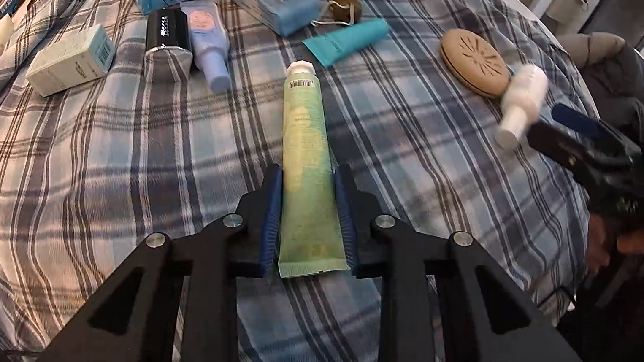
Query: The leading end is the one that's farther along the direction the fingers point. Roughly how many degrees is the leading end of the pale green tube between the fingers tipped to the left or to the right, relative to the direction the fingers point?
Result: 4 degrees to the left.
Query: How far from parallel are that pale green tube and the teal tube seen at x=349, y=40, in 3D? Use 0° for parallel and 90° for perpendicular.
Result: 61 degrees.
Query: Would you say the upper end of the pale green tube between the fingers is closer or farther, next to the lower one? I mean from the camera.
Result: Farther.
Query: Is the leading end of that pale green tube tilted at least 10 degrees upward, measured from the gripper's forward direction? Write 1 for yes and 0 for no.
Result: 1
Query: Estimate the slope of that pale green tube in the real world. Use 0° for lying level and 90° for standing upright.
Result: 4 degrees.
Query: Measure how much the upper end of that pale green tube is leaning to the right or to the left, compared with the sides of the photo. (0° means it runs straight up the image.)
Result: 4 degrees to the left.
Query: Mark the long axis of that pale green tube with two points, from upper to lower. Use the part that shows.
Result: x=300, y=61 and x=314, y=276
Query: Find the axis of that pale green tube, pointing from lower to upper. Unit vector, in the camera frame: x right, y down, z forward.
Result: [-0.09, -0.92, 0.39]
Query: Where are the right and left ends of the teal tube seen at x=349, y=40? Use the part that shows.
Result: x=388, y=24 and x=309, y=57
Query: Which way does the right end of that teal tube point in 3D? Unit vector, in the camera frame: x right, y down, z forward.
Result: [0.83, -0.52, 0.22]
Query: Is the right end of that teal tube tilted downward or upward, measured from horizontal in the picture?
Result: Upward.
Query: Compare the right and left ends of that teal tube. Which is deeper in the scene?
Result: The right end.
